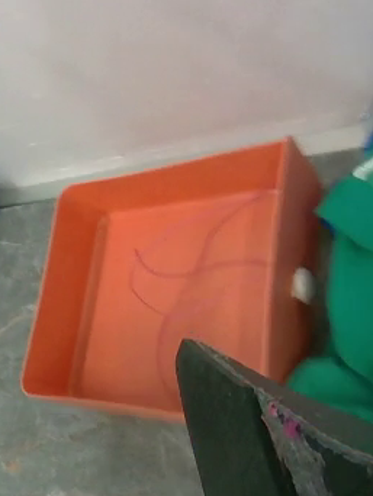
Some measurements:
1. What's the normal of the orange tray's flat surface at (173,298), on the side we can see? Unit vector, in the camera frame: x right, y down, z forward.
(-0.46, -0.35, -0.82)
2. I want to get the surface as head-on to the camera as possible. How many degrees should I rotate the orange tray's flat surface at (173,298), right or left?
Turn it 30 deg right.
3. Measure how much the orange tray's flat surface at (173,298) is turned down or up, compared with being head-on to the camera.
19 deg up.
